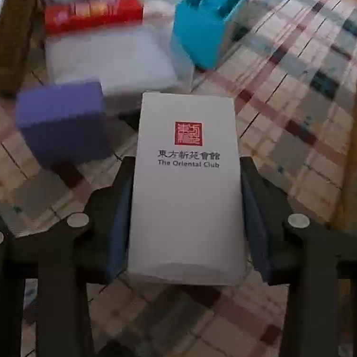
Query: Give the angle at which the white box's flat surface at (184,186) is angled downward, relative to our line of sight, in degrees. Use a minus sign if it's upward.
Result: -20
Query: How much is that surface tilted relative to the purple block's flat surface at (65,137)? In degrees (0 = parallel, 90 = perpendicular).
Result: 88°
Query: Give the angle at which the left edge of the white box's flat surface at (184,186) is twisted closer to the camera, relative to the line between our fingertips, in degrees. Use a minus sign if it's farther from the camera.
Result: 4
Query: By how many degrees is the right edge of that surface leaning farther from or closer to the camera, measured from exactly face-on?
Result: Farther by 4°
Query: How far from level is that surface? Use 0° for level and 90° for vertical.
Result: 3°
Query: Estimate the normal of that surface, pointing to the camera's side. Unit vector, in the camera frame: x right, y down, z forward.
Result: x=0.05, y=-0.37, z=-0.93
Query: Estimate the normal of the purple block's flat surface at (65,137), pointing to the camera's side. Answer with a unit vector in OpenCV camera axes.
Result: x=0.32, y=0.87, z=-0.37
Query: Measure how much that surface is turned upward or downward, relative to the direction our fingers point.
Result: Down by 35°
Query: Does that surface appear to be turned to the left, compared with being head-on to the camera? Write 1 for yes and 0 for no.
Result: 0
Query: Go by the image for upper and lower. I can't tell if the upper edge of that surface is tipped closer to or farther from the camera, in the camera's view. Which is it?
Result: Closer
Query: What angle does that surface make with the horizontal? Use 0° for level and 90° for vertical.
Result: 89°
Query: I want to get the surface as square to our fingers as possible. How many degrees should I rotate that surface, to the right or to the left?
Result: Turn it left by 23°
